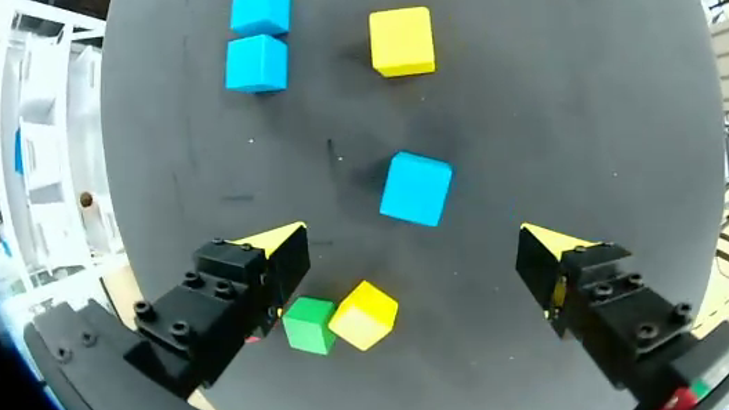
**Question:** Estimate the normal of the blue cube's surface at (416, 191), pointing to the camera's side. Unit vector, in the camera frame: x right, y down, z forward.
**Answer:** (-0.26, 0.25, -0.93)

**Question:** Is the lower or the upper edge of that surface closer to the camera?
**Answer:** Upper

